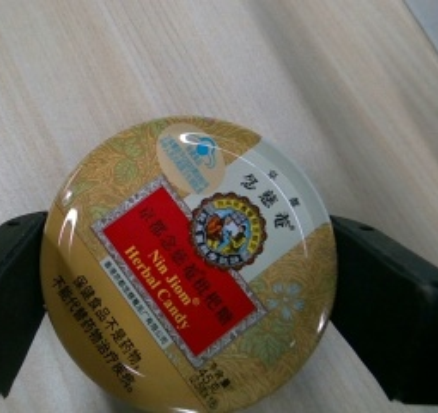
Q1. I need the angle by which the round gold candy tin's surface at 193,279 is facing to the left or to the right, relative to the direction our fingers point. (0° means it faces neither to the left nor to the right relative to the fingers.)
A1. left by 1 degree

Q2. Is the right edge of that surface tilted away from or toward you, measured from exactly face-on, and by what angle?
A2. away by 7 degrees

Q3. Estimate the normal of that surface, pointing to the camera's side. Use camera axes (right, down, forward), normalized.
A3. x=0.18, y=-0.12, z=-0.98

